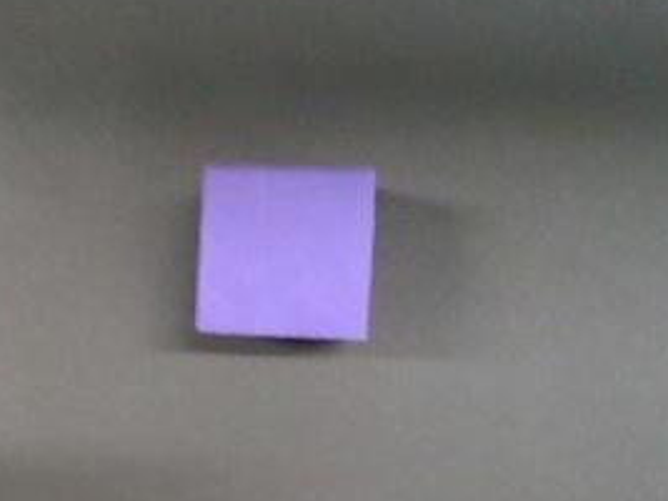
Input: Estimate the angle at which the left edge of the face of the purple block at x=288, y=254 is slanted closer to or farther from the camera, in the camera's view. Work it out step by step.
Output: Normal (right, down, forward): x=0.07, y=-0.01, z=-1.00
Result: closer by 1°
